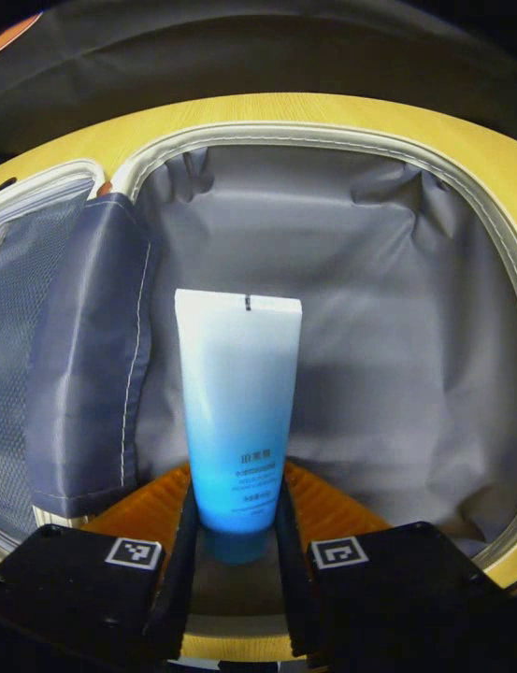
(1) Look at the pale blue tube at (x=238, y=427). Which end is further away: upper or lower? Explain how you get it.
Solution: Ends: upper (x=243, y=289); lower (x=235, y=563)
Axis, lower to upper (right, down, forward): x=0.04, y=-0.97, z=-0.23
Result: The lower end.
